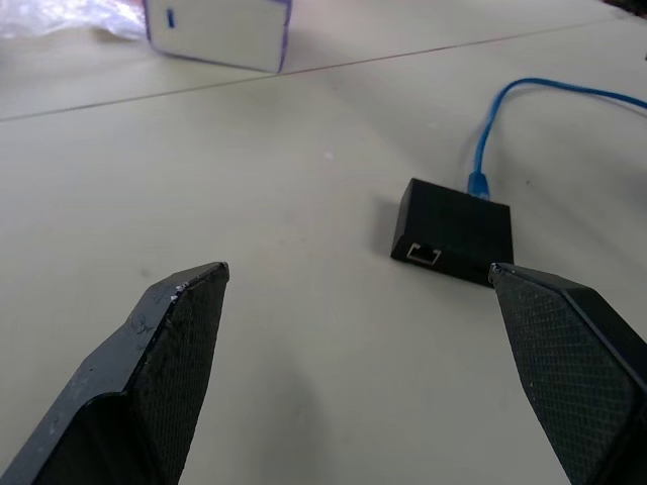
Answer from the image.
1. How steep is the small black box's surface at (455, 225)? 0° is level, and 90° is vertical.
4 deg
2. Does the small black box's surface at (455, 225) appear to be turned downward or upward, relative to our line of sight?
upward
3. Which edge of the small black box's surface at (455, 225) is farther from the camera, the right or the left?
the right edge
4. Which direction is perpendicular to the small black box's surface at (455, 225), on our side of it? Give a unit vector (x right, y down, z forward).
x=0.19, y=-0.59, z=-0.78
